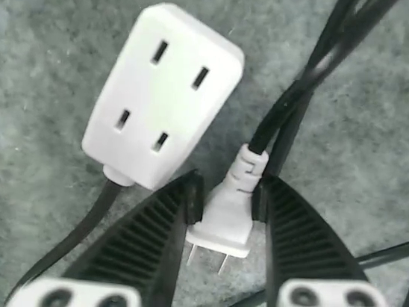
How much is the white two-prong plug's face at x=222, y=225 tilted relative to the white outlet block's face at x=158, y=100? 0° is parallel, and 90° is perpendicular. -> 16°
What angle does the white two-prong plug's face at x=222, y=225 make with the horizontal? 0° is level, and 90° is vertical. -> 17°
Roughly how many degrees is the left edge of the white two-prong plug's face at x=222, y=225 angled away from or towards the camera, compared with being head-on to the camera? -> 5° away
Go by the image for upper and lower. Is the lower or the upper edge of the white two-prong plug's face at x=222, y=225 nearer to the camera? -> upper
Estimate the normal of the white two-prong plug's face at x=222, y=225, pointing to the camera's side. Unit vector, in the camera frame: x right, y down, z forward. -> (-0.14, 0.14, -0.98)
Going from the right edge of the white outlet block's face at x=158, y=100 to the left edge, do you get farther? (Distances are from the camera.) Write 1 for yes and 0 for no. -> 1
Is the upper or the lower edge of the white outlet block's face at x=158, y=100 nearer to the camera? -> upper
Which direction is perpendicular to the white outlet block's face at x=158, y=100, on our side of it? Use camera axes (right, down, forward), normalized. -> (-0.20, 0.41, -0.89)
